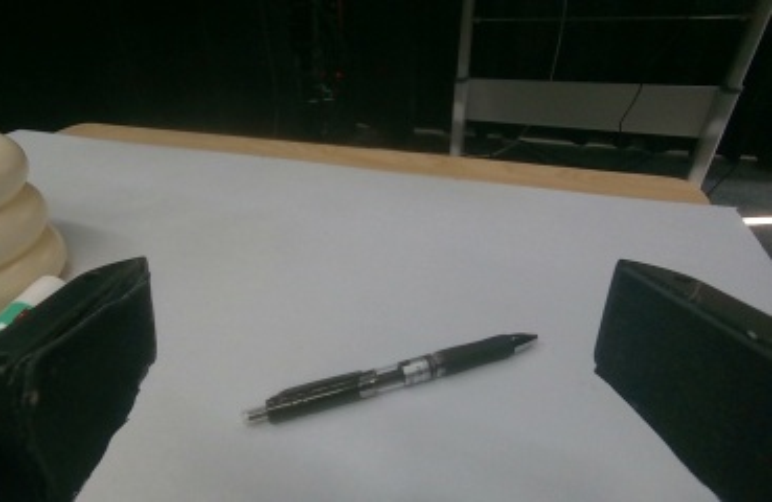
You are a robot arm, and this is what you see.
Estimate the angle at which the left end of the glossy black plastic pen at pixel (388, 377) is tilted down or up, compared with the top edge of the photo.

Down by 15°

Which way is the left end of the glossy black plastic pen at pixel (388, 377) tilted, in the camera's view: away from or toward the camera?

Toward the camera

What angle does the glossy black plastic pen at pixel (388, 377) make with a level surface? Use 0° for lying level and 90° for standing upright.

0°

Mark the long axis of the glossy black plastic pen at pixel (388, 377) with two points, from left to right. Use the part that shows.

(245, 416) and (537, 336)

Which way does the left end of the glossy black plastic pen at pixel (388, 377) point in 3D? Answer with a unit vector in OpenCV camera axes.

[-0.93, 0.21, -0.30]

